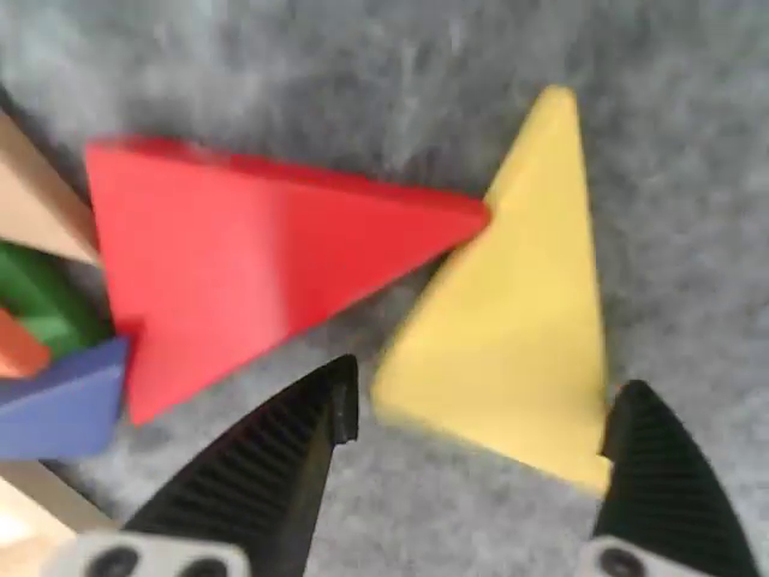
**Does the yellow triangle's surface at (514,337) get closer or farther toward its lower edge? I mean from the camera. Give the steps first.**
Normal (right, down, forward): [-0.03, 0.49, -0.87]
Result: Farther

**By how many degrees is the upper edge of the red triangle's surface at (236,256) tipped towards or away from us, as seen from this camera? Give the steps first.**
Normal (right, down, forward): [-0.04, 0.52, -0.85]
Result: Towards by 30°

